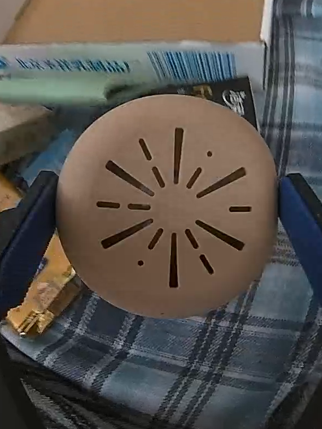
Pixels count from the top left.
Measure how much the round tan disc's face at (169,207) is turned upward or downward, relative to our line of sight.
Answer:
1 deg down.
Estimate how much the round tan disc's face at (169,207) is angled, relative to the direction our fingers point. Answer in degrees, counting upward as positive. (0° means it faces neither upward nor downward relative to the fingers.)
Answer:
34
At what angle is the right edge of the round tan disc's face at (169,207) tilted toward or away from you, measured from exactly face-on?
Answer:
4 deg away.
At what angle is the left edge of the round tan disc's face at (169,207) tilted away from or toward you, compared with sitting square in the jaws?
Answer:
3 deg toward.
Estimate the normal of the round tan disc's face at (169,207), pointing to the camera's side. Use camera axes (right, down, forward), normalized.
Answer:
[0.05, 0.05, -1.00]
